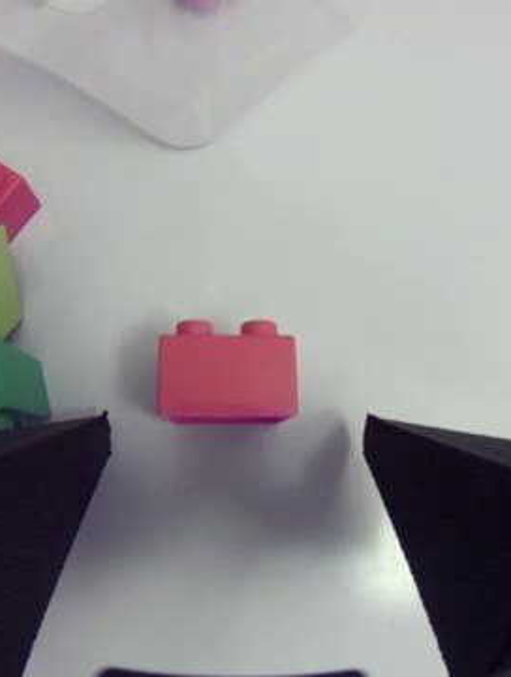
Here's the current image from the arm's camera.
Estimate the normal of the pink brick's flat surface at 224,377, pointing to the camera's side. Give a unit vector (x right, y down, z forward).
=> x=0.08, y=-0.21, z=-0.97
